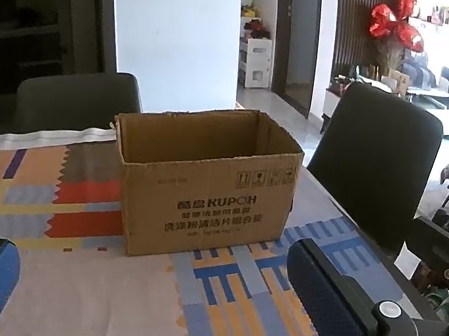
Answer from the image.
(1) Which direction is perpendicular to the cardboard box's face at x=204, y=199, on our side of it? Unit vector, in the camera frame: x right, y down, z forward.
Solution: [0.28, 0.54, -0.80]
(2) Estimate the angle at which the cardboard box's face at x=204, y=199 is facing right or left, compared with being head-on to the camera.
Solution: right by 16 degrees
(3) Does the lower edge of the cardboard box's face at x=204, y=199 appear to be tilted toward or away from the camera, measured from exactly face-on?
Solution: away
